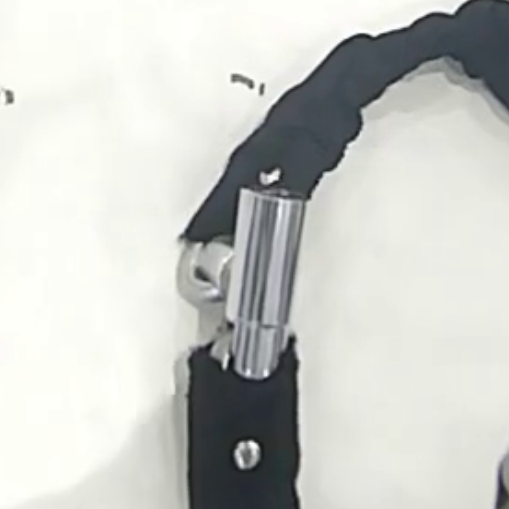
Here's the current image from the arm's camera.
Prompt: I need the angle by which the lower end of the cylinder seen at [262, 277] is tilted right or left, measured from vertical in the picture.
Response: left by 5°

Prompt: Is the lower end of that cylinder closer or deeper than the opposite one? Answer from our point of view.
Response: deeper

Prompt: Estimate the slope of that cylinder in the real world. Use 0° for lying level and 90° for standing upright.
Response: 24°

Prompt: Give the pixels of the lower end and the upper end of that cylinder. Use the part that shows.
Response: [254, 380] and [270, 179]

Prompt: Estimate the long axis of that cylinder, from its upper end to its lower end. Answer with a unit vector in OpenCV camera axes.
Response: [-0.09, 0.98, 0.18]

